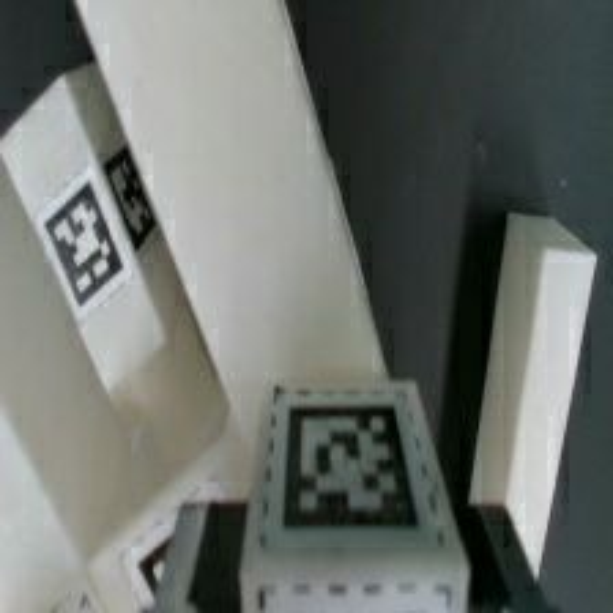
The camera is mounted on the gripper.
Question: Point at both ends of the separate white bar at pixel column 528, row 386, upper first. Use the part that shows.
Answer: column 556, row 220 and column 500, row 550

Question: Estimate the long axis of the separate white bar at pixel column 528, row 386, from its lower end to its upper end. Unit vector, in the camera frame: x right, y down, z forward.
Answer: [0.09, -0.93, -0.36]

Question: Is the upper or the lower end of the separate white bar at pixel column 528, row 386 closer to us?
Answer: The upper end

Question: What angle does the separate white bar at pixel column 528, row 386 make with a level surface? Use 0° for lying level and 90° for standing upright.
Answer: 0 degrees

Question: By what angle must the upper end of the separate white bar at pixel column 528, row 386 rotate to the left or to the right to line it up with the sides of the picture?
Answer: Turn it 10 degrees to the left

